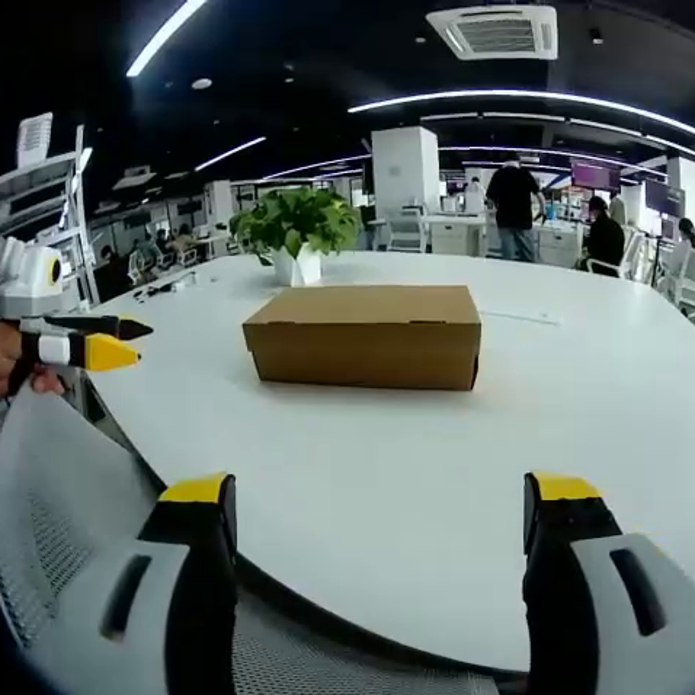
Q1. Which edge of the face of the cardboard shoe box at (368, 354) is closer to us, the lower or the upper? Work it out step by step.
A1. Normal (right, down, forward): [-0.25, 0.48, -0.84]
Result: The upper edge.

